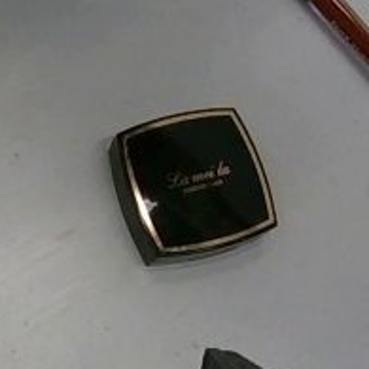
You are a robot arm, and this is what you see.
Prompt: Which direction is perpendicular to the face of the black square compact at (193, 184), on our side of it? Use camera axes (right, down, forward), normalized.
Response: (0.32, -0.34, -0.89)

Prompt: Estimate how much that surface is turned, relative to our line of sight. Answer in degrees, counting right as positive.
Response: 20

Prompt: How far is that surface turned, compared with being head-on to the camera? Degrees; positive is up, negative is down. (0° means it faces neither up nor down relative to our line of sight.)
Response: 21

